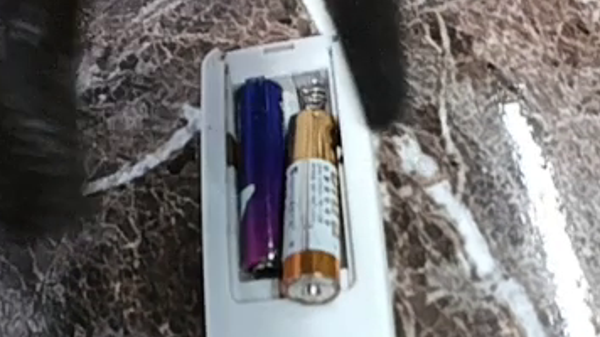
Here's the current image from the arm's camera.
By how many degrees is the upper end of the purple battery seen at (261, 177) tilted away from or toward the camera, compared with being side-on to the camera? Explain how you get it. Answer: Ends: upper (258, 78); lower (264, 277)
Axis, lower to upper (right, down, forward): x=-0.05, y=-0.89, z=0.45
Result: Away by 27°
